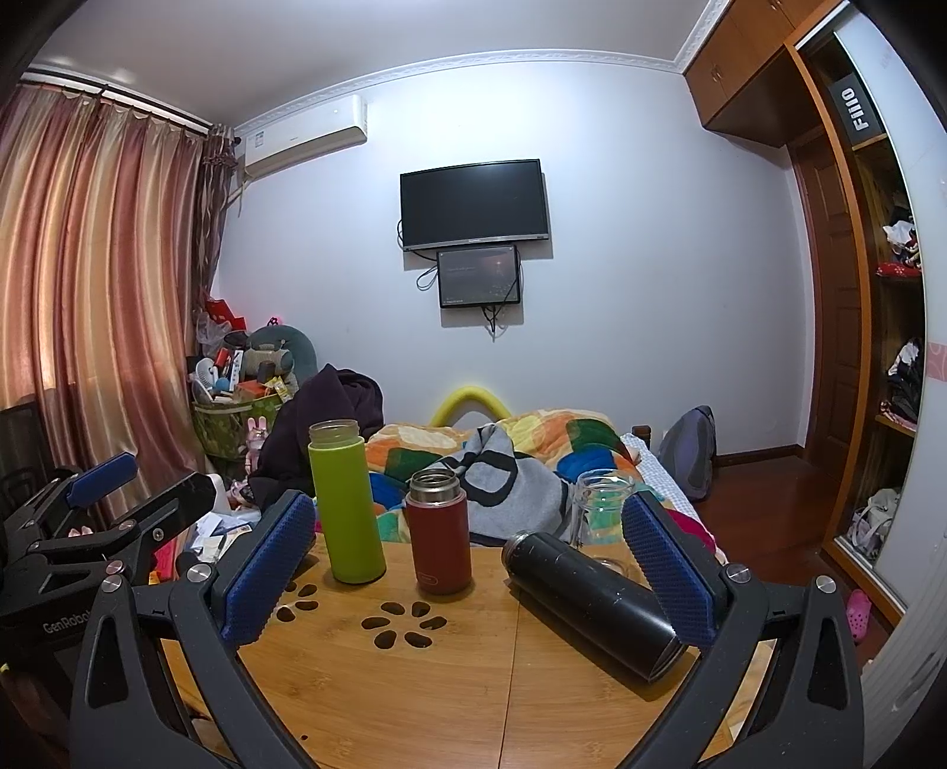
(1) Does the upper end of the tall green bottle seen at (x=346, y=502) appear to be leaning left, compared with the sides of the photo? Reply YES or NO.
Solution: YES
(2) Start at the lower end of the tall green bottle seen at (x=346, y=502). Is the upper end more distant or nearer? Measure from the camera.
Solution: Nearer
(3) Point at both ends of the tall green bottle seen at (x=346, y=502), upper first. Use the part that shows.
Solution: (x=332, y=420) and (x=364, y=583)
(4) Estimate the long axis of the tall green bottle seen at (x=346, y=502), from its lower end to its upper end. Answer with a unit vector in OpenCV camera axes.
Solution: [-0.09, -0.99, -0.08]
